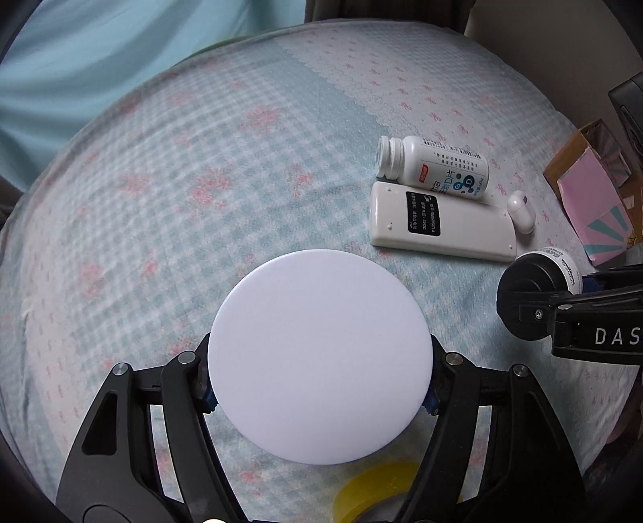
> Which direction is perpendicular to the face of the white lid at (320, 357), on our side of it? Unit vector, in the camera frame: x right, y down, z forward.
x=0.00, y=-0.31, z=-0.95
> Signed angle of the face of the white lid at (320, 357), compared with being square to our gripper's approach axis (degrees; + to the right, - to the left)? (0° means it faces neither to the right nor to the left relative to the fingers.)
-1
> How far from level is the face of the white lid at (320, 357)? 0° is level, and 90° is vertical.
1°.
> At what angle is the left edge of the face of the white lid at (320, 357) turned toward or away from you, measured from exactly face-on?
0°.
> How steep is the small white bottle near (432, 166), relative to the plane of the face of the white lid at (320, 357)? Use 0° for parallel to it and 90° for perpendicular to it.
2°.
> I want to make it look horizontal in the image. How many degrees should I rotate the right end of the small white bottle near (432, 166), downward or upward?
Turn it 14° up.
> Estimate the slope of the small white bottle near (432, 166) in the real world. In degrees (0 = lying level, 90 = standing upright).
3°.
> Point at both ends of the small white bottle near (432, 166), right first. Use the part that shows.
(487, 181) and (376, 154)
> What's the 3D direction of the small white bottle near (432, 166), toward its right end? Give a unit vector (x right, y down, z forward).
x=0.98, y=0.17, z=-0.09
